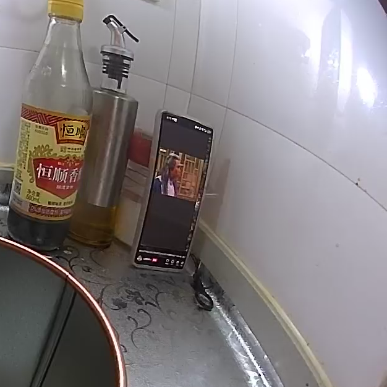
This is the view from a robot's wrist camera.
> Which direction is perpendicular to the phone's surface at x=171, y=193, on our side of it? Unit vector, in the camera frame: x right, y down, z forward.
(0.59, 0.26, -0.77)
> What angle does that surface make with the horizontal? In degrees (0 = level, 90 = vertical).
81°
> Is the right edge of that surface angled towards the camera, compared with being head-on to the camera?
Nope
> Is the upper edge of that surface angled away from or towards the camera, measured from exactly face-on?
Towards
